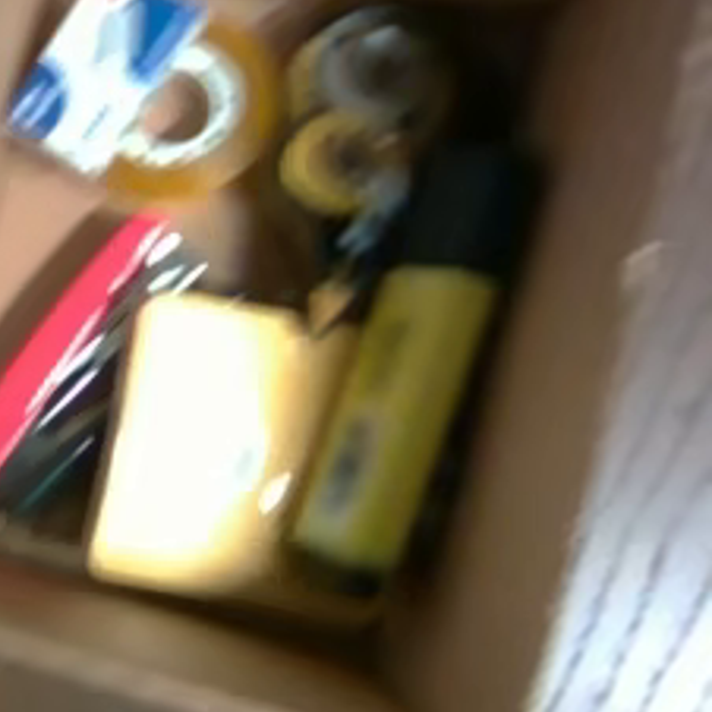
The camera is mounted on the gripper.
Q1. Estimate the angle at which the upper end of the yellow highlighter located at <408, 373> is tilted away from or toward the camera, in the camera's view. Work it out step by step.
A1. Ends: upper <490, 146>; lower <332, 585>
Axis, lower to upper (right, down, forward): x=0.29, y=-0.95, z=0.08
Result: away from the camera by 5°

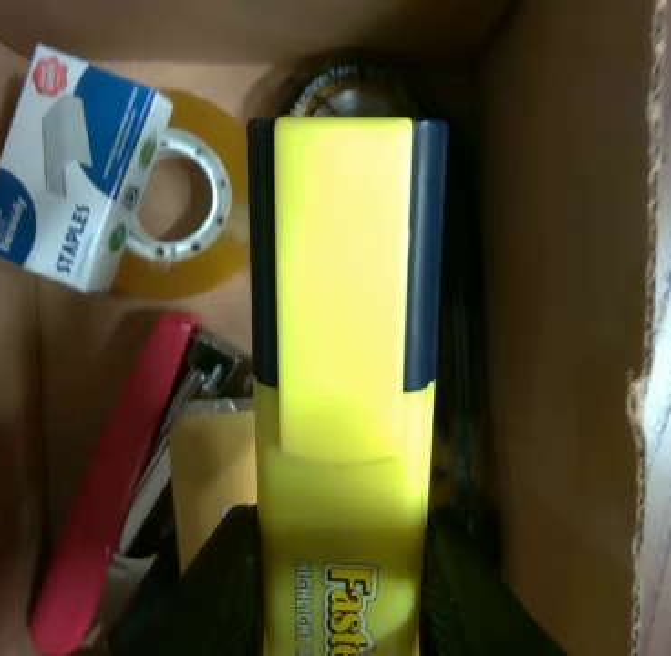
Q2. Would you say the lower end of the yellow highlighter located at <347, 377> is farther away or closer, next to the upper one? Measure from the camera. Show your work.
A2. Ends: lower <350, 655>; upper <345, 117>
Axis, upper to lower (right, down, forward): x=0.01, y=0.97, z=0.25
Result: farther away

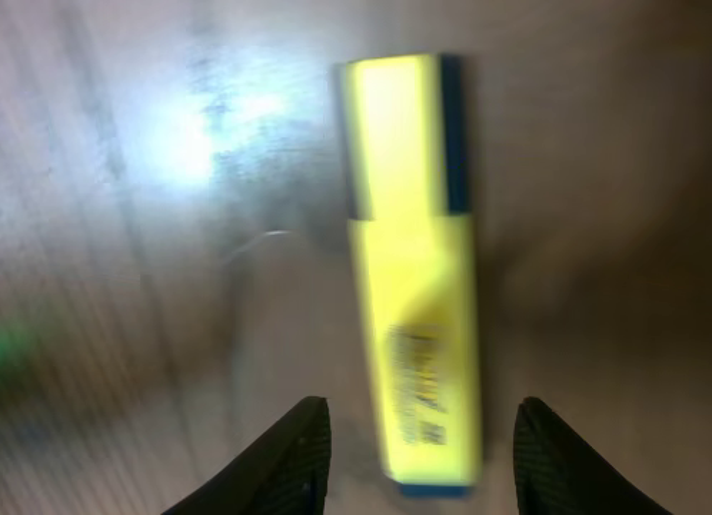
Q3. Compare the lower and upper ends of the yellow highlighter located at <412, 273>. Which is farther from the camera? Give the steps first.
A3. Ends: upper <394, 56>; lower <431, 497>
Axis, lower to upper (right, down, forward): x=-0.12, y=-0.94, z=-0.33
Result: the lower end

